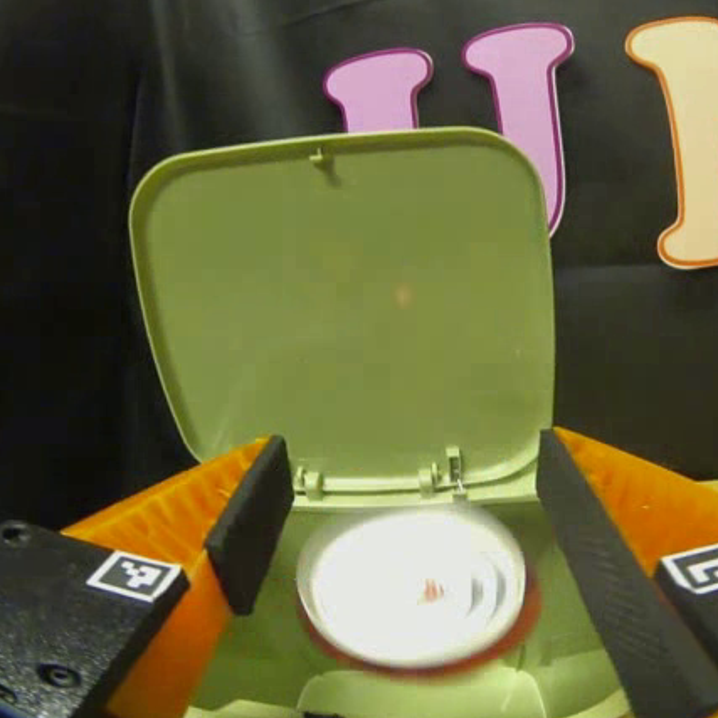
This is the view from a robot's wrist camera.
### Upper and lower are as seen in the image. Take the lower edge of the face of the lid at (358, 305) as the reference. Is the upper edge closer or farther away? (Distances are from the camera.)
Closer.

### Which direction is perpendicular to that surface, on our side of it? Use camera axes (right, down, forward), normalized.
x=-0.07, y=0.45, z=-0.89

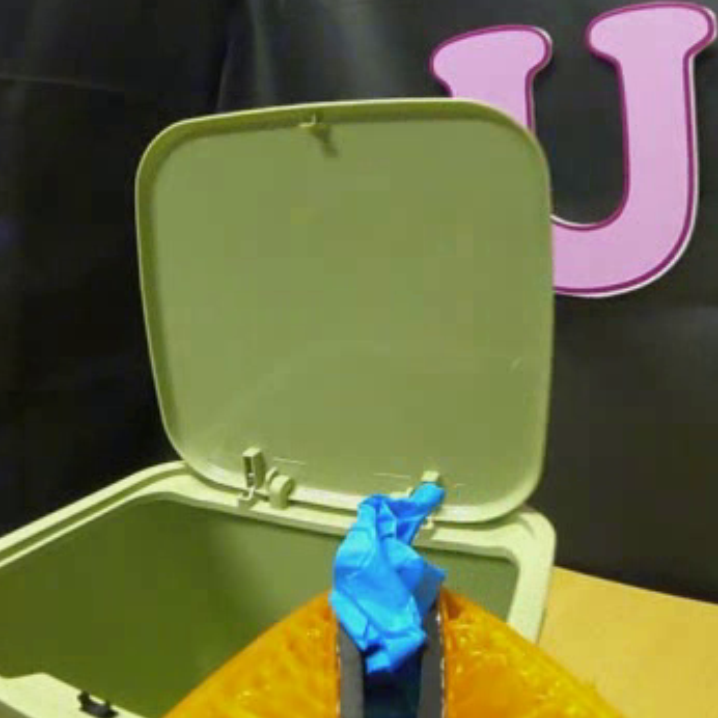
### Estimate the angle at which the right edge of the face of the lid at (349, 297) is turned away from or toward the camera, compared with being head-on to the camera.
21° toward the camera.

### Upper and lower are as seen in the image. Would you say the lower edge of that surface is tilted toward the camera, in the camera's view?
No.

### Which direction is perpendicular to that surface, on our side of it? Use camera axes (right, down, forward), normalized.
x=-0.34, y=0.28, z=-0.90

